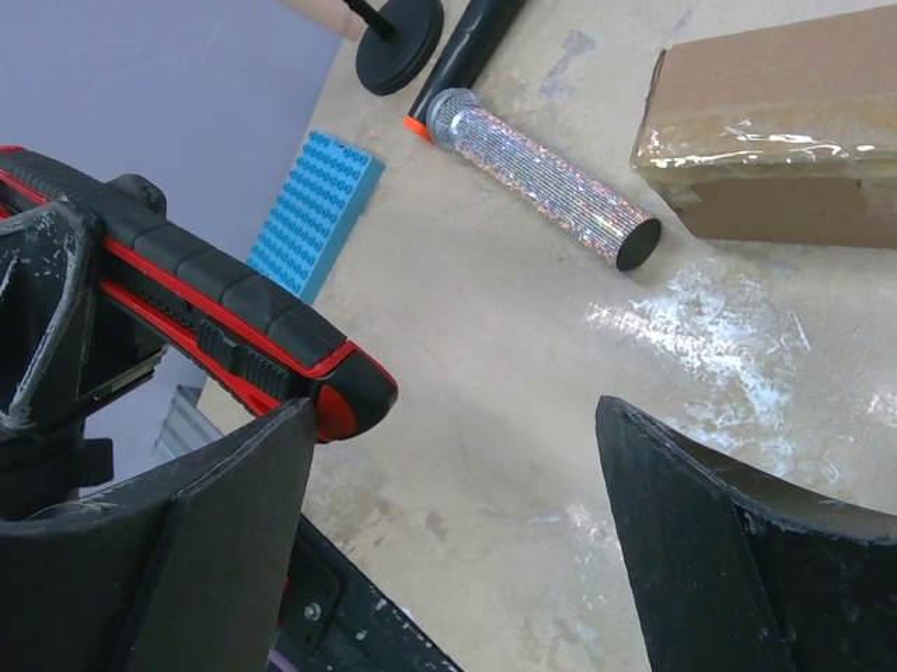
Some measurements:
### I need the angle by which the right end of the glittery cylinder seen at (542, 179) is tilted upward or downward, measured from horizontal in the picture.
34° downward.

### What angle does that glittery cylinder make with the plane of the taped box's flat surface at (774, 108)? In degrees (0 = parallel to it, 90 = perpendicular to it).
1°.

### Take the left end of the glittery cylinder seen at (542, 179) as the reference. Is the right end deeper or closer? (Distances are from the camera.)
Closer.

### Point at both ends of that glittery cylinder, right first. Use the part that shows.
(650, 254) and (431, 104)

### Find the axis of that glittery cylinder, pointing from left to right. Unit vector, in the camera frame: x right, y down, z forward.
x=0.52, y=0.60, z=-0.61

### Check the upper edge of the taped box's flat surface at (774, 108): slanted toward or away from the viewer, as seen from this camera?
Away from the viewer.

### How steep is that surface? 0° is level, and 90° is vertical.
1°.

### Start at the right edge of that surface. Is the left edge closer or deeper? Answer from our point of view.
Deeper.

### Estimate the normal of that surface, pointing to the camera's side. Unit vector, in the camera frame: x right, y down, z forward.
x=-0.64, y=-0.23, z=-0.74

